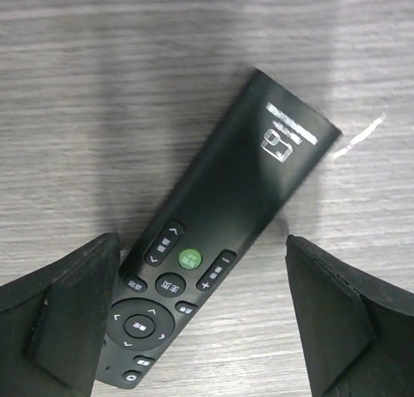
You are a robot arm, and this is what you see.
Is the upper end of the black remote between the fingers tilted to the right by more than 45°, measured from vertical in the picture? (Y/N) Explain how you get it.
Ends: upper 298,95; lower 101,382
Result: N
